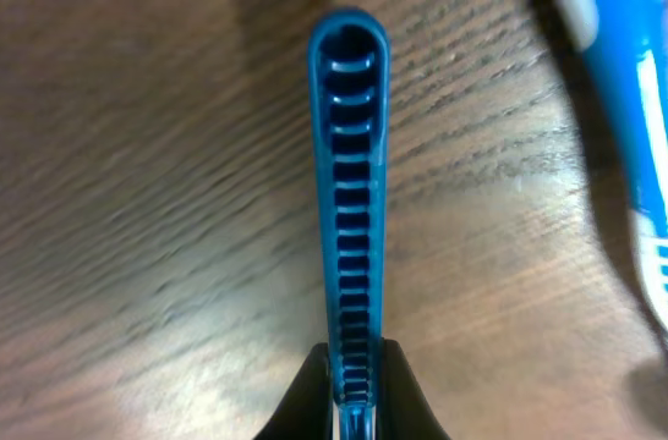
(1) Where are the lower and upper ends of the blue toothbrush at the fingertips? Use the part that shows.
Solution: (x=359, y=439) and (x=342, y=10)
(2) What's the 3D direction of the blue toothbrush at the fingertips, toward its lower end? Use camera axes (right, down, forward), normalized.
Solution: (0.05, 0.90, 0.43)
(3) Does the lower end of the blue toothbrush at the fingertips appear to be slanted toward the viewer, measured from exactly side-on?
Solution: nope
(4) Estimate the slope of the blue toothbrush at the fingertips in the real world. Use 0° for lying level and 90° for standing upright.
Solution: 7 degrees
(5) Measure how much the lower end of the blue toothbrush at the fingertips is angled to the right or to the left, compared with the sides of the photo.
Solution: right by 2 degrees
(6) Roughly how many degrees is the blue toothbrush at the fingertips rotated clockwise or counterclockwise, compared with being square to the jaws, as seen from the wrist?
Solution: CCW by 3 degrees
